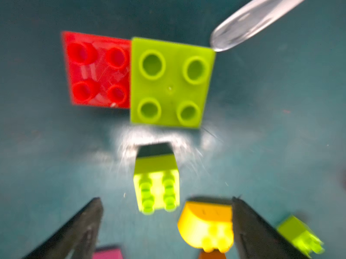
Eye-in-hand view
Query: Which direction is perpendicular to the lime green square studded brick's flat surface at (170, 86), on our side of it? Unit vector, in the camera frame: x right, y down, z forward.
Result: (0.11, 0.36, -0.93)
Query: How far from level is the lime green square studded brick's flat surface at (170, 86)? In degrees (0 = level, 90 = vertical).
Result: 5 deg
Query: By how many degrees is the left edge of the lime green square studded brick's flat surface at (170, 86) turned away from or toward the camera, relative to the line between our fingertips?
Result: 4 deg toward the camera
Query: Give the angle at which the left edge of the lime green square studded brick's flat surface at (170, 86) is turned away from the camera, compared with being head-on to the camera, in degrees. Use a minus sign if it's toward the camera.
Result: -6
